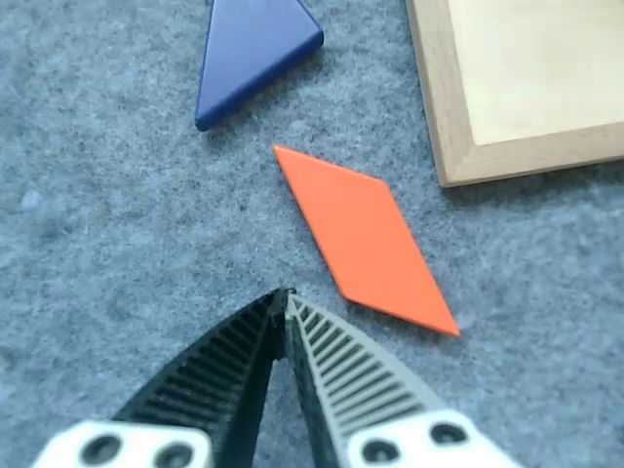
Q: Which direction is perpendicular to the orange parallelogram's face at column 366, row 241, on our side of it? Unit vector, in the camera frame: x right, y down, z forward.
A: [-0.03, -0.05, -1.00]
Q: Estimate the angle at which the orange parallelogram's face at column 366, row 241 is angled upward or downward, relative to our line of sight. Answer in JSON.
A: {"direction": "up", "degrees": 2}
